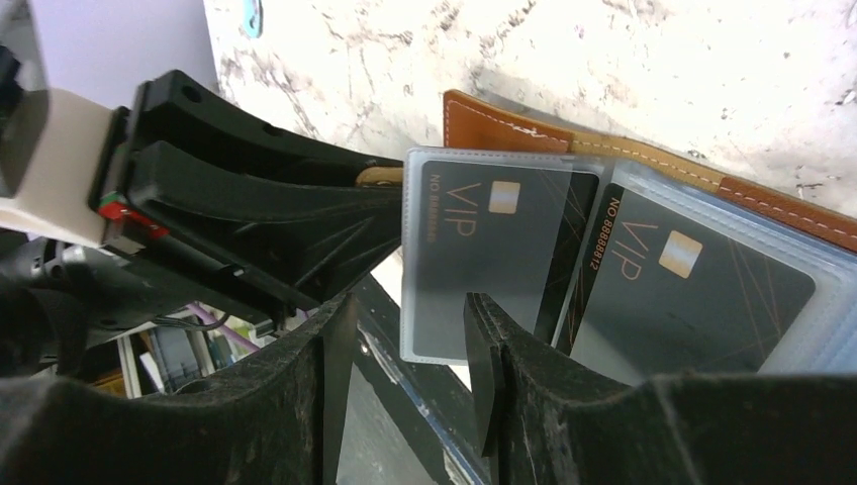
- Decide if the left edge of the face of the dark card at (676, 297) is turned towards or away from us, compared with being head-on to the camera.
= away
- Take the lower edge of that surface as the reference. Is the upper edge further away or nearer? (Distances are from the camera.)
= nearer
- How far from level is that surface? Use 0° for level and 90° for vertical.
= 1°
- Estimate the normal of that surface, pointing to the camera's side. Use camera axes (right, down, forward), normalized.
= x=-0.82, y=0.25, z=-0.52
